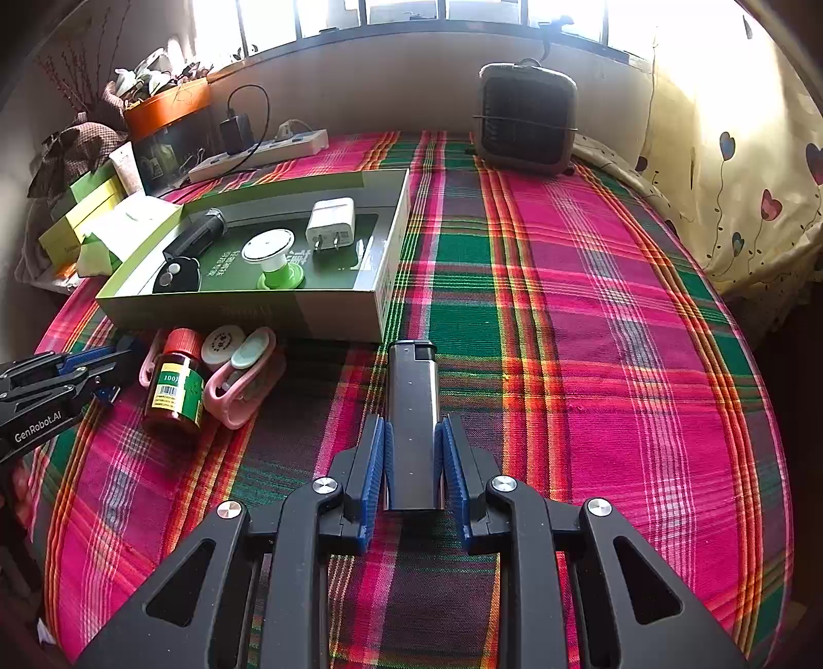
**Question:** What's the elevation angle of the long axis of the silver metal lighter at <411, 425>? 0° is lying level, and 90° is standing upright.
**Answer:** 1 deg

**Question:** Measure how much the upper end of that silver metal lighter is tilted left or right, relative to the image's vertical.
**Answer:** right by 2 deg

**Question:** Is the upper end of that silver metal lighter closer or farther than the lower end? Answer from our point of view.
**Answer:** farther

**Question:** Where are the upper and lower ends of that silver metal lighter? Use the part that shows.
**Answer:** <415, 339> and <408, 510>

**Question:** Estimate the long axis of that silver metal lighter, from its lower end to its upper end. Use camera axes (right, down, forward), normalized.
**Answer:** (0.04, -0.75, 0.66)

